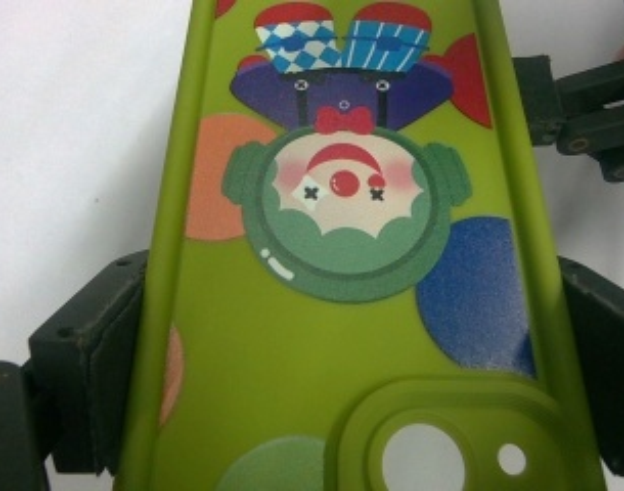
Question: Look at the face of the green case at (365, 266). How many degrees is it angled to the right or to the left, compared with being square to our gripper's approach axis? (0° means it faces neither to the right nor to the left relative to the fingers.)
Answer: Left by 2°

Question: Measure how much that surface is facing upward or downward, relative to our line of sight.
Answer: Up by 17°

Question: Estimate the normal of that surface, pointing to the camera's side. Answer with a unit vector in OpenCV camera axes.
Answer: (0.00, -0.33, -0.94)

